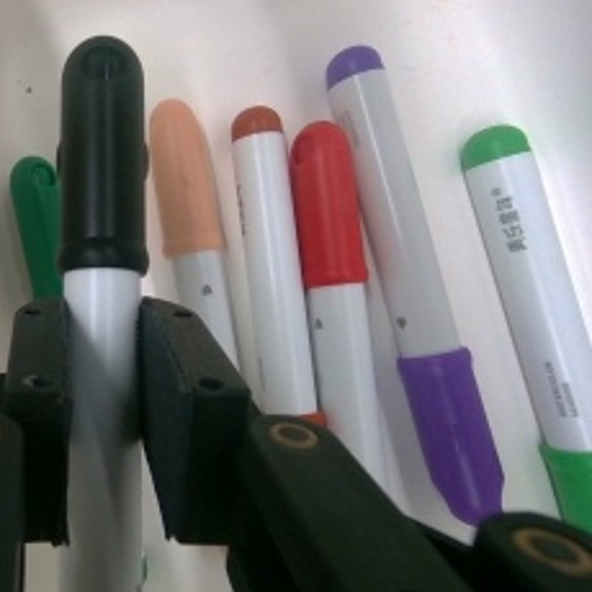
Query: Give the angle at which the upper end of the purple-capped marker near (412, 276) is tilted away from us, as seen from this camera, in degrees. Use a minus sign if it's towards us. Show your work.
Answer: Ends: upper (349, 48); lower (479, 523)
Axis, lower to upper (right, down, forward): x=-0.22, y=-0.97, z=0.02
Result: 1
